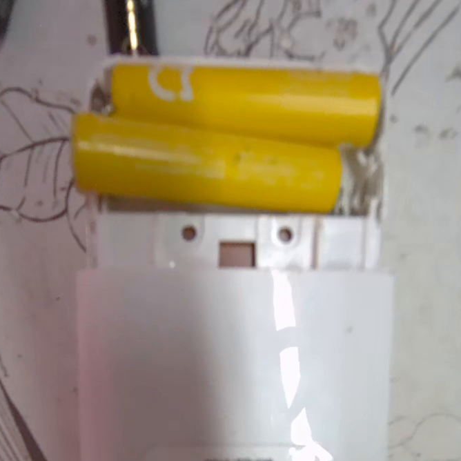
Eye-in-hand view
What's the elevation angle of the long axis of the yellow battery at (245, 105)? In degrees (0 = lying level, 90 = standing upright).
20°
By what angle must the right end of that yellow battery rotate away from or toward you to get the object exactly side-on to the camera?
turn it toward me by 3°
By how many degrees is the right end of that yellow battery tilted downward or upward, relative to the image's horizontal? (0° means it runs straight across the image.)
down by 7°
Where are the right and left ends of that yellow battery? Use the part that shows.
(378, 122) and (110, 89)
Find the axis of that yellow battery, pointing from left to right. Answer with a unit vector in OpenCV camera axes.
[1.00, 0.09, 0.03]
